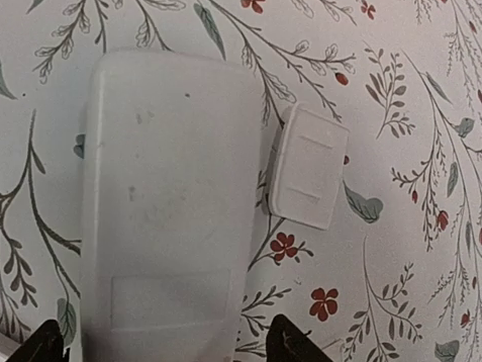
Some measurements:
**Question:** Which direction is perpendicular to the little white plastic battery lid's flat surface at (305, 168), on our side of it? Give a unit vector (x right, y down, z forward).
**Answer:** x=0.33, y=-0.07, z=-0.94

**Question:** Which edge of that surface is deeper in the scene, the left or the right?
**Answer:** The right edge

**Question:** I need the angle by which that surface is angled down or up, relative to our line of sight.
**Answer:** Up by 7 degrees

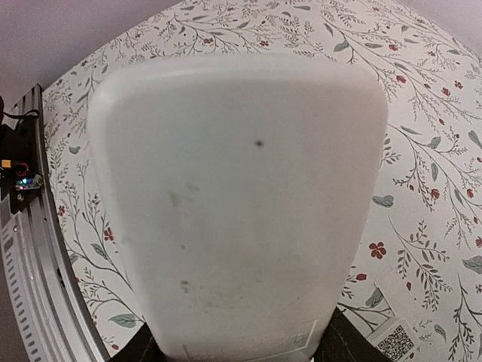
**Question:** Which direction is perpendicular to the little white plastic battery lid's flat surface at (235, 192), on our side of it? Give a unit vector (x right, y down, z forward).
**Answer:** x=0.14, y=0.33, z=-0.93

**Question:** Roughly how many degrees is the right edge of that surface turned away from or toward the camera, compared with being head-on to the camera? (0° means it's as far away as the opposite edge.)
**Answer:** Away from the camera by 8 degrees

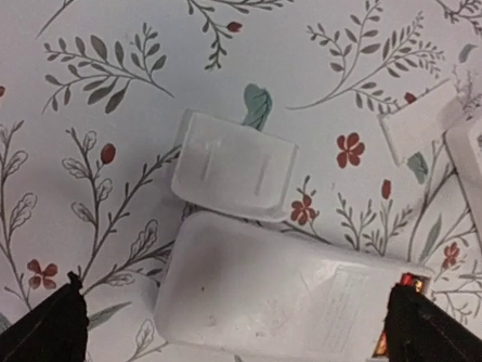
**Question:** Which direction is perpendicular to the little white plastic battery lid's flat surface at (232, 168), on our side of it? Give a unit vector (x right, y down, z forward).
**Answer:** x=0.27, y=0.06, z=-0.96

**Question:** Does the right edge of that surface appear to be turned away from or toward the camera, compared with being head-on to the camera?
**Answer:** Away from the camera

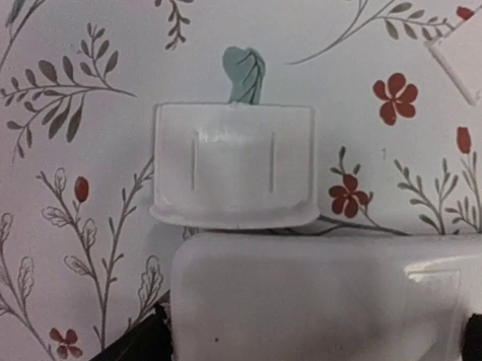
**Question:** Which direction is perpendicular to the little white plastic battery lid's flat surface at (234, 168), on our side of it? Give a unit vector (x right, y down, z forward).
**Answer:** x=-0.05, y=0.04, z=-1.00

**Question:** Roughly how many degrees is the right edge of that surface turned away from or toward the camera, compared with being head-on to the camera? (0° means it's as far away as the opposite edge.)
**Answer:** Toward the camera by 4 degrees

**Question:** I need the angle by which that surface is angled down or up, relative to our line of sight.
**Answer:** 0 degrees

